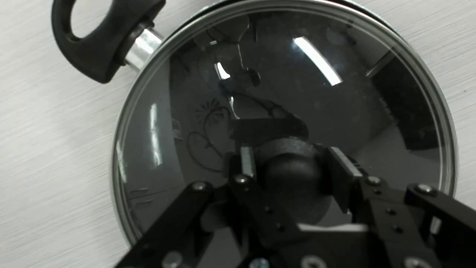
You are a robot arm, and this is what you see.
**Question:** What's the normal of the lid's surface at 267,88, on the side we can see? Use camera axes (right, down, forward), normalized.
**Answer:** [-0.04, 0.16, -0.99]

